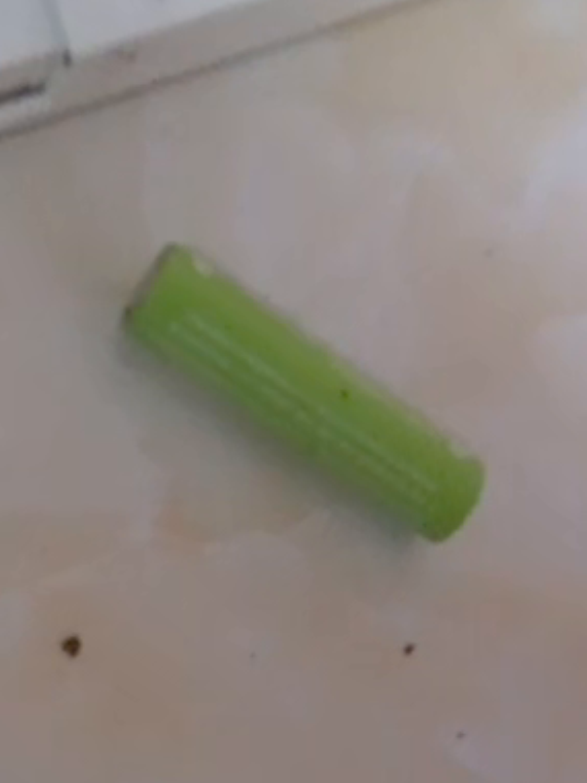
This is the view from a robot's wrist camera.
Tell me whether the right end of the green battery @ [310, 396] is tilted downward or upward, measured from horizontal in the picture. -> downward
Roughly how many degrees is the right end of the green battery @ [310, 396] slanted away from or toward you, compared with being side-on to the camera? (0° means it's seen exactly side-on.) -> away from me by 15 degrees
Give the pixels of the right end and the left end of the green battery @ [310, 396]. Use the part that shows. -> [471, 512] and [146, 277]
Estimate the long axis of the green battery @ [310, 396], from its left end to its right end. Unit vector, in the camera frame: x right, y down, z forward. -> [0.81, 0.54, 0.24]
